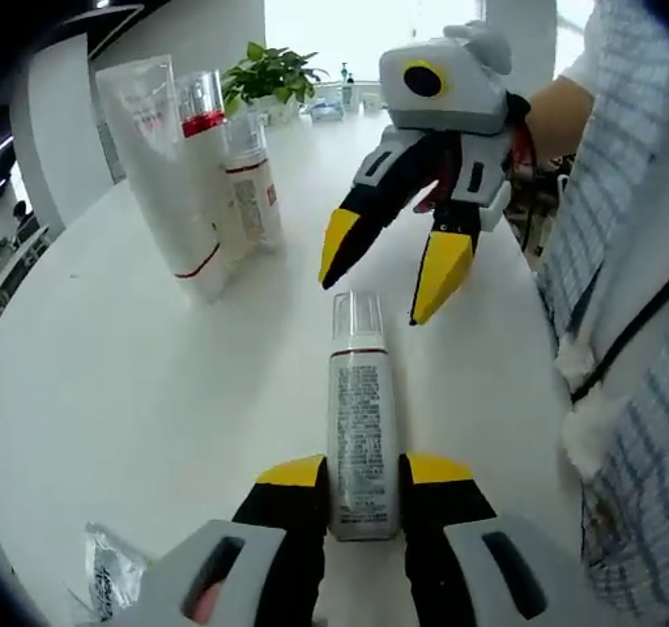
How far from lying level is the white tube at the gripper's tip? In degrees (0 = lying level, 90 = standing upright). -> 1°.
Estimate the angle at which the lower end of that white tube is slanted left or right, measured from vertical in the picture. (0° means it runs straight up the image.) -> 2° right.
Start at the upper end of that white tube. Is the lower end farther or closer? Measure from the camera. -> Closer.
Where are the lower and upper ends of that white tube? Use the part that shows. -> (365, 539) and (356, 293)
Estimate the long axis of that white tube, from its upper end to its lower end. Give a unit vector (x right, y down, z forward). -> x=-0.03, y=0.74, z=-0.68
